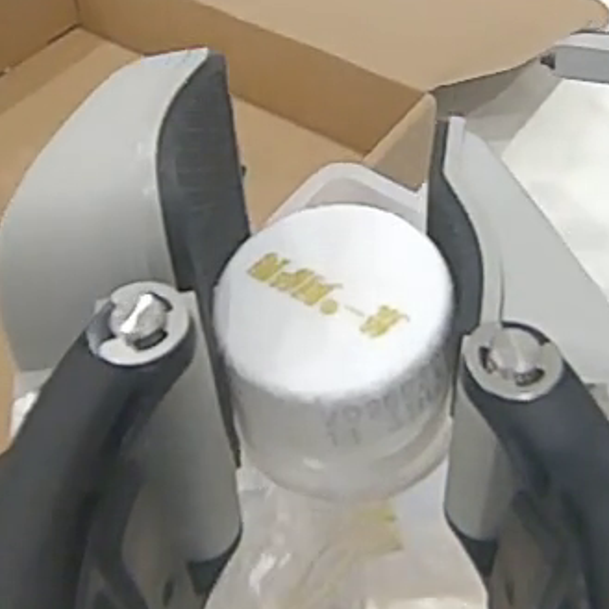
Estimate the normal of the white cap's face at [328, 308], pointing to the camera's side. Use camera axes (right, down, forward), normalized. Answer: [-0.12, -0.60, -0.79]
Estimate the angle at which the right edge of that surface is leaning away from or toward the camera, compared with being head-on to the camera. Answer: Toward by 7°.
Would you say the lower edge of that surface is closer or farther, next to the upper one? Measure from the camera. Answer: Closer.
